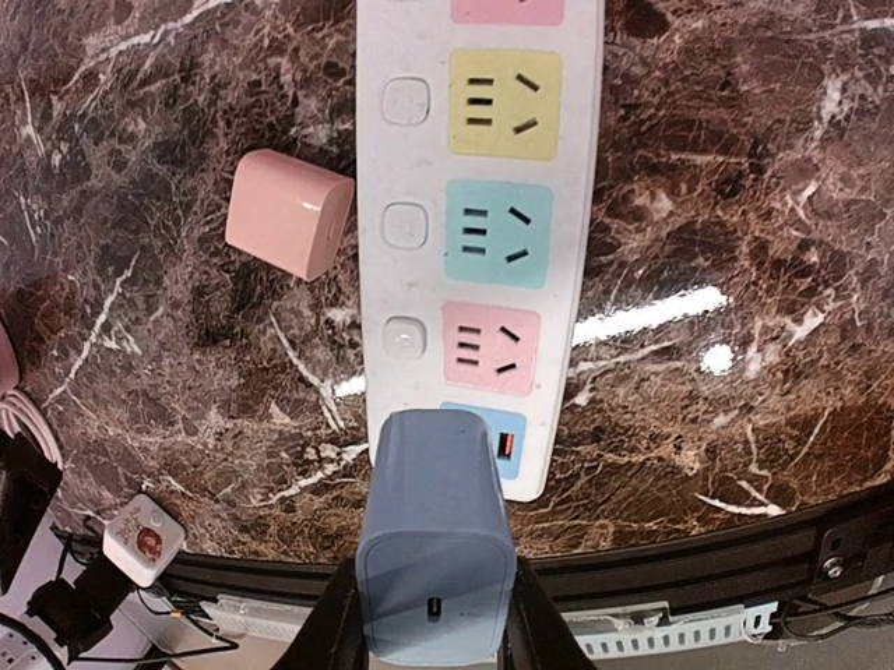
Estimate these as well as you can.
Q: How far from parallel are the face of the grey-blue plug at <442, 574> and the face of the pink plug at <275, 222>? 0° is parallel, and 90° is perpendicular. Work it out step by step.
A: Normal (right, down, forward): (0.02, 0.26, -0.96)
Other normal: (-0.25, 0.42, -0.87)
Result: 18°
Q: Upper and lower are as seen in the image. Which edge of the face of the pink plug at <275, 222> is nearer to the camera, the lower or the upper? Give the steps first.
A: Normal (right, down, forward): (-0.25, 0.42, -0.87)
Result: upper
